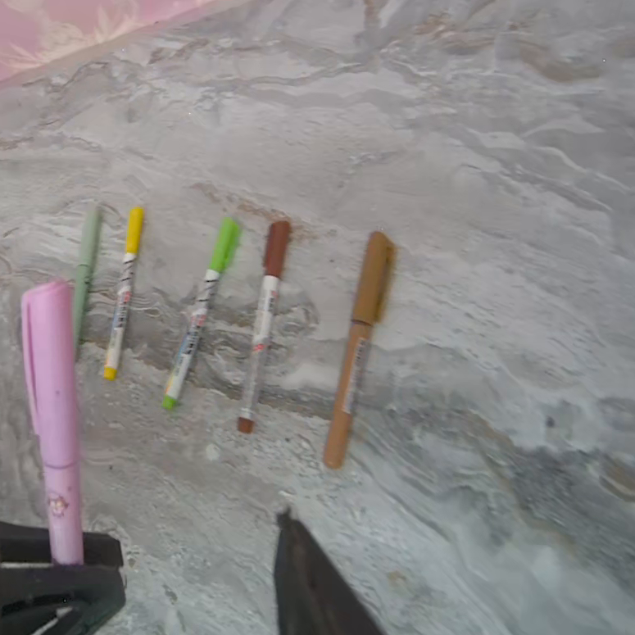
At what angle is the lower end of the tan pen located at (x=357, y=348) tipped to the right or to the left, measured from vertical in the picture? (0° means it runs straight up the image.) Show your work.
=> Ends: lower (x=329, y=467); upper (x=384, y=233)
Result: left by 13°
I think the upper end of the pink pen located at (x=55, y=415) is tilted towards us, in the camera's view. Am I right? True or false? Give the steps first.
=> Ends: upper (x=43, y=282); lower (x=68, y=566)
Axis, lower to upper (right, down, forward): (0.02, -0.95, -0.32)
Result: true
